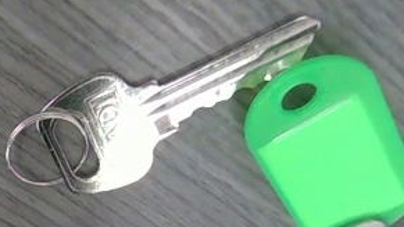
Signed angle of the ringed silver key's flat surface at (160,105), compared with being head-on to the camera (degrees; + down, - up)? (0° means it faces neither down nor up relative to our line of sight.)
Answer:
17
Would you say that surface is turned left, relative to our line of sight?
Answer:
No.
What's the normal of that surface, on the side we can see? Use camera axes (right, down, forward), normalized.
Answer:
x=0.23, y=0.31, z=-0.92
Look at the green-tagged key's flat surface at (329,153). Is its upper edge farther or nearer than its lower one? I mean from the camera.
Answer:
Nearer.
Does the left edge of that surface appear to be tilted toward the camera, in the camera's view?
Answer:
Yes.
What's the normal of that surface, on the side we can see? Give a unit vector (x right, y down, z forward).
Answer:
x=0.23, y=0.47, z=-0.85
